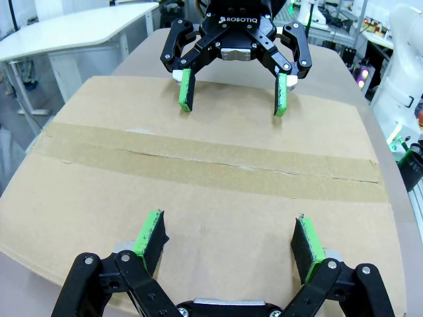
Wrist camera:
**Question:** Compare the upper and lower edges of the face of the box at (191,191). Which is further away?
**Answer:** Upper

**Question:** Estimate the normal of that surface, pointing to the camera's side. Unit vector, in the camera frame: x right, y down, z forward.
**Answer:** x=0.01, y=-0.66, z=-0.75

